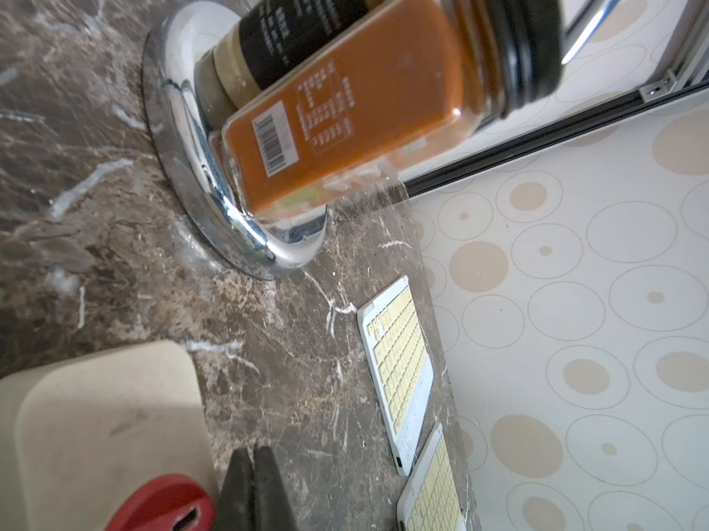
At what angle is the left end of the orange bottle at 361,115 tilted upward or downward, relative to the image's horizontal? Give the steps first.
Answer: Ends: left 232,181; right 560,14
Result: 27° downward
